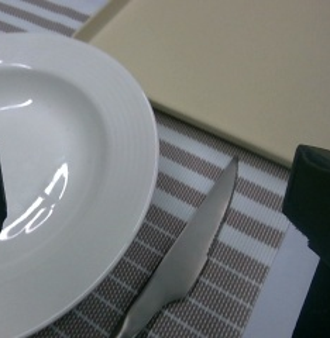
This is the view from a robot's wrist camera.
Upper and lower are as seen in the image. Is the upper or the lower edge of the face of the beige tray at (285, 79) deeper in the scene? The upper edge
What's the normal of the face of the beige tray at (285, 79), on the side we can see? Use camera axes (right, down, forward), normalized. (0.04, -0.49, -0.87)
